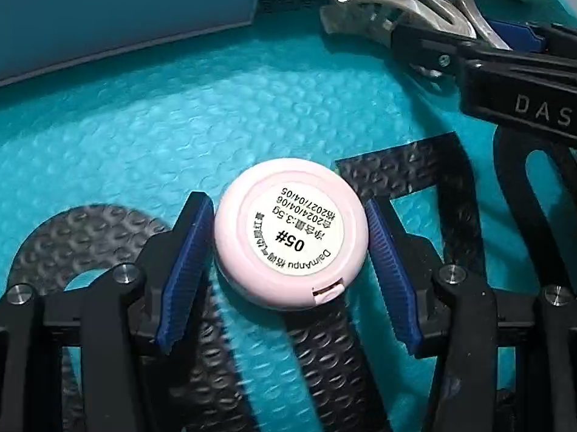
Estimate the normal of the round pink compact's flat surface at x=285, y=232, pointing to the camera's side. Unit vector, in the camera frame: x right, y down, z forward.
(0.18, -0.31, -0.94)
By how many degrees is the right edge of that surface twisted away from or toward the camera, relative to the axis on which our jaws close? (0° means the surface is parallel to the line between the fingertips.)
Away by 9°.
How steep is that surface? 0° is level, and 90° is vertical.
2°.
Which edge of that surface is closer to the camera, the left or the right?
Left.
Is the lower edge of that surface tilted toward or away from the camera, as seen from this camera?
Toward.
